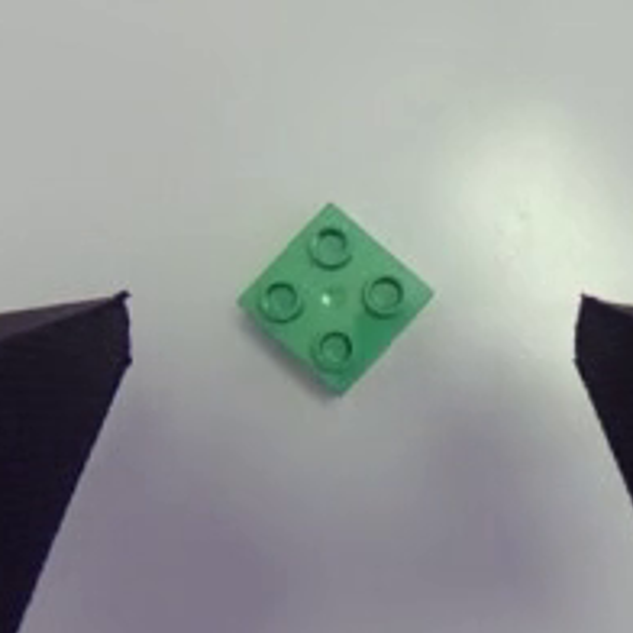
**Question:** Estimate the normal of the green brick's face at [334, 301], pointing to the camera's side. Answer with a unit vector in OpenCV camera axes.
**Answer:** x=-0.02, y=-0.03, z=-1.00

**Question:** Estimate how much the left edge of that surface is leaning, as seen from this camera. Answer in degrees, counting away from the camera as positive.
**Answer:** 0

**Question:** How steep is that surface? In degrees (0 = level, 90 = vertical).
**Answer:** 5 degrees

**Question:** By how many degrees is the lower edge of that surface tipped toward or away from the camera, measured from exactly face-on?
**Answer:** 3 degrees toward

